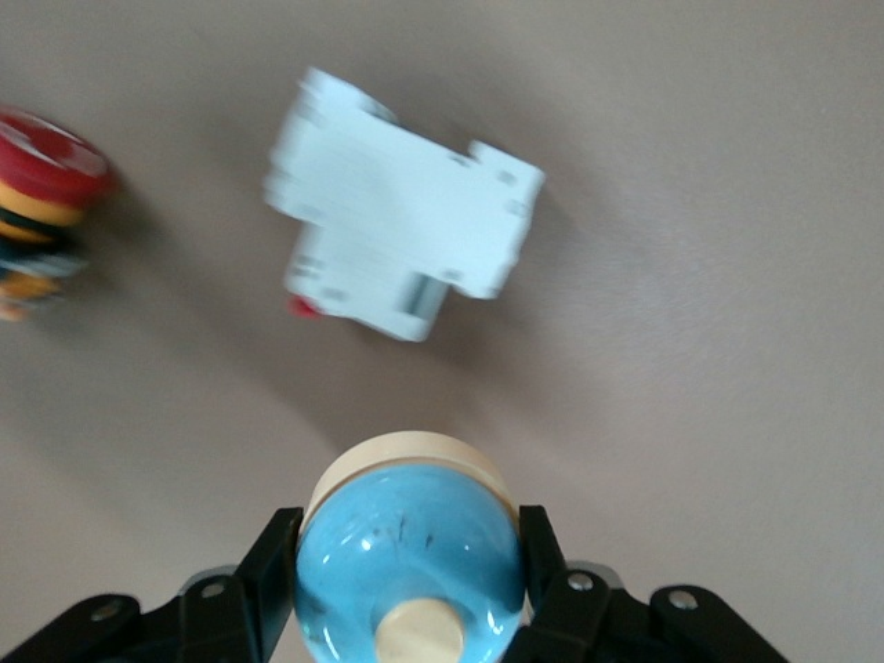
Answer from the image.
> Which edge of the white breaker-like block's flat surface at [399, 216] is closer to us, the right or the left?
the right edge
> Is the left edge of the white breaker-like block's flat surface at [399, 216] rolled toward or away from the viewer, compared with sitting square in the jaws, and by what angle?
away from the viewer by 7°
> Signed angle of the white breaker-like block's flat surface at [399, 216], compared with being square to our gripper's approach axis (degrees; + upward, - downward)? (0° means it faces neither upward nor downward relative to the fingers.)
-8
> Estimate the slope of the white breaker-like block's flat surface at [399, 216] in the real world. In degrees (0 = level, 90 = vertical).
0°
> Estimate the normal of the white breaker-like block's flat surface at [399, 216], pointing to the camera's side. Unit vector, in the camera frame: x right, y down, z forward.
[-0.12, 0.25, -0.96]
